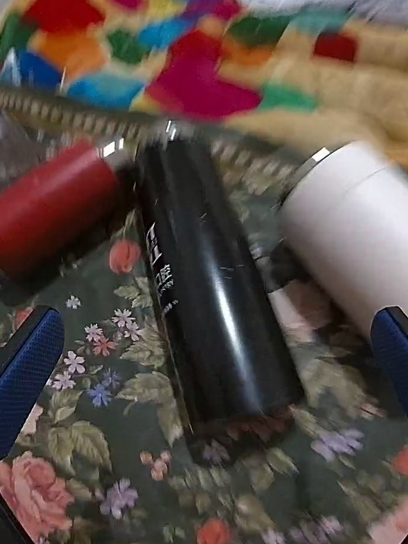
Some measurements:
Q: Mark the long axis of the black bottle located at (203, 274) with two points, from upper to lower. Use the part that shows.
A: (157, 126) and (252, 421)
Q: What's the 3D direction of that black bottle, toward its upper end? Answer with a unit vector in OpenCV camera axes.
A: (-0.28, -0.86, 0.43)
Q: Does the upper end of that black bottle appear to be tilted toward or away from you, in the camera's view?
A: away
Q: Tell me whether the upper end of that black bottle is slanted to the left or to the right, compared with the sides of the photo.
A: left
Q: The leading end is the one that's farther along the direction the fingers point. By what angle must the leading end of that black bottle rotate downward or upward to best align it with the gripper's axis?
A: turn it down by 39°
